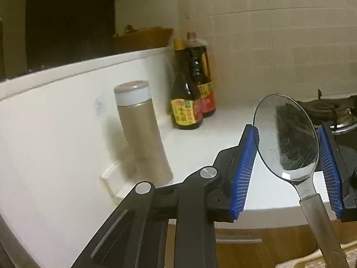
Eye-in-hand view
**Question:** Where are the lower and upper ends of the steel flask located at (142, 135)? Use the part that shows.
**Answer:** (161, 186) and (128, 81)

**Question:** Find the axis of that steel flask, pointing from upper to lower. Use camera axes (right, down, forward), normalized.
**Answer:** x=0.24, y=0.90, z=0.37

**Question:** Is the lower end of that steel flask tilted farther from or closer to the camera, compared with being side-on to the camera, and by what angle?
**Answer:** Farther from the camera by 21 degrees.

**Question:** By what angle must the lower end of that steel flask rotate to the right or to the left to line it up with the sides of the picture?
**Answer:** Turn it to the left by 18 degrees.

